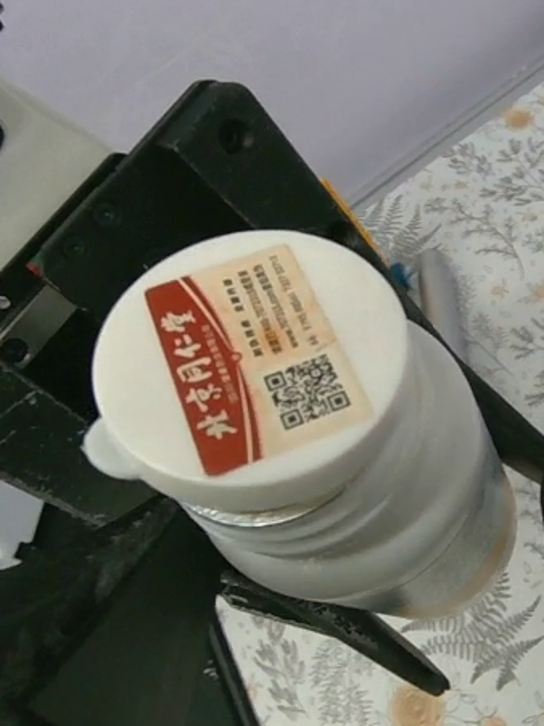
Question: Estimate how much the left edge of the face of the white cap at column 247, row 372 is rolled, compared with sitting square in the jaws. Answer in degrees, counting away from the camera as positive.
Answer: -1

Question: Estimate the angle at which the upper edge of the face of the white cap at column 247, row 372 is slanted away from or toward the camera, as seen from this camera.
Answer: 30° away

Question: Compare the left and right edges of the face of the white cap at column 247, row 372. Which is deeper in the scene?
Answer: Left

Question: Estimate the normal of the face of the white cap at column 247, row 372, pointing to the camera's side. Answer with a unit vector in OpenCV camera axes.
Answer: x=-0.14, y=-0.51, z=-0.85

